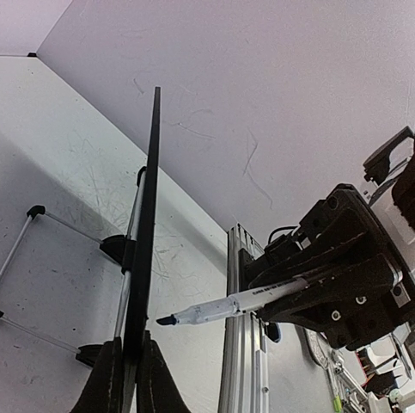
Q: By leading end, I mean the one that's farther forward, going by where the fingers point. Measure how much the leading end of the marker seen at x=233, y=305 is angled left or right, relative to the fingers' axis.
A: Right by 74°.
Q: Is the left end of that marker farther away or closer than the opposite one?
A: Closer.
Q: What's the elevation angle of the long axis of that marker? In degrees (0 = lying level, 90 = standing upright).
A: 31°.
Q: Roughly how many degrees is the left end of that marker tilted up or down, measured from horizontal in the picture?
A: Down by 16°.
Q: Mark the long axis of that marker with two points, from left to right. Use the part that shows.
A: x=157, y=324 and x=307, y=281
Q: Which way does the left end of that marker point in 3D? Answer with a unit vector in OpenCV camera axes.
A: x=-0.86, y=0.08, z=-0.50
